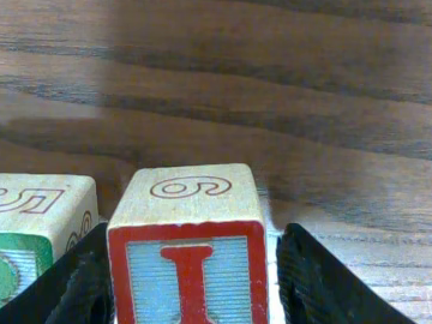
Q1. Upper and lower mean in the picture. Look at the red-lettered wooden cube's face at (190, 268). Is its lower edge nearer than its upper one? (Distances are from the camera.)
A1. no

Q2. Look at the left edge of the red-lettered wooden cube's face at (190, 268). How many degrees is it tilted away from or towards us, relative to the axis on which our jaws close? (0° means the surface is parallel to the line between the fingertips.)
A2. away from us by 2°

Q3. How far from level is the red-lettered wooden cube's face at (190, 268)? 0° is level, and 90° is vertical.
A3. 1°

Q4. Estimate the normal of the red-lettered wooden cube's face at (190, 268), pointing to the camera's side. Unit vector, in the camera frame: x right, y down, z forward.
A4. (0.02, 0.31, -0.95)

